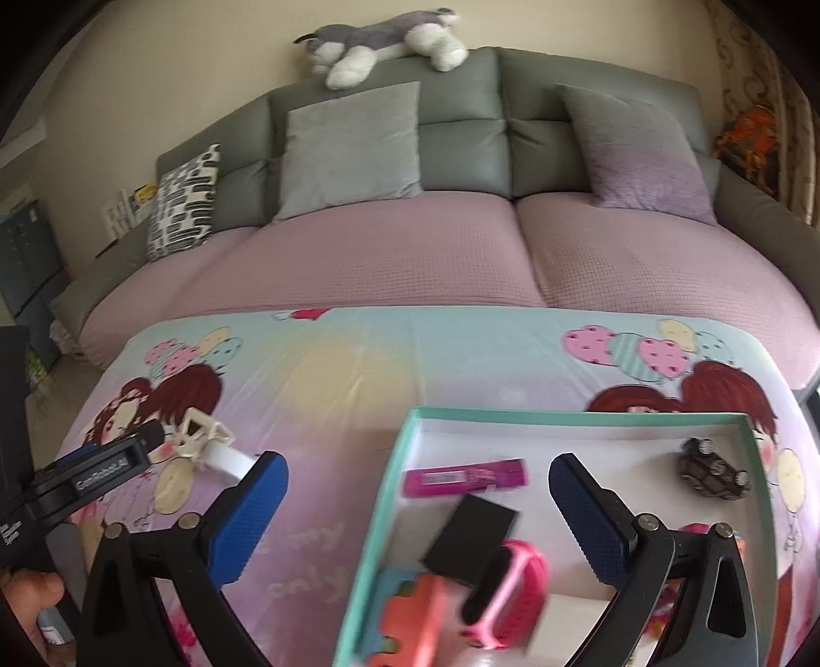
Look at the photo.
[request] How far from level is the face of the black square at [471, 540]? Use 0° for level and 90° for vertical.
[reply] 4 degrees
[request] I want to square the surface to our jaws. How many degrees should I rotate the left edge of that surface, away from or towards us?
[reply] turn it towards us by 9 degrees
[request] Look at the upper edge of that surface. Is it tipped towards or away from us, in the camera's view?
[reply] away
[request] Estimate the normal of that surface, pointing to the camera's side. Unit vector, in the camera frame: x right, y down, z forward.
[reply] (-0.16, -0.80, -0.57)
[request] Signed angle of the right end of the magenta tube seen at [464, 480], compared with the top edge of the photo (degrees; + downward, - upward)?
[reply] -8
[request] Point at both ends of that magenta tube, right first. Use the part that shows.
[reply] [525, 470] and [402, 486]
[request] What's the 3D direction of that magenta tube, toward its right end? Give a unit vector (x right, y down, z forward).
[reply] (0.98, -0.16, -0.12)
